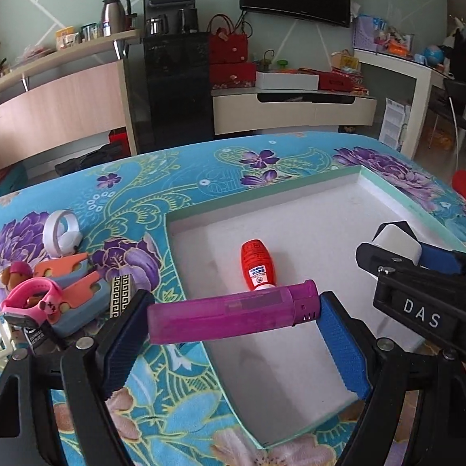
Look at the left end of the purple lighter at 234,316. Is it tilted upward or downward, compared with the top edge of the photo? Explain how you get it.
Ends: left 147,327; right 320,297
Result: downward
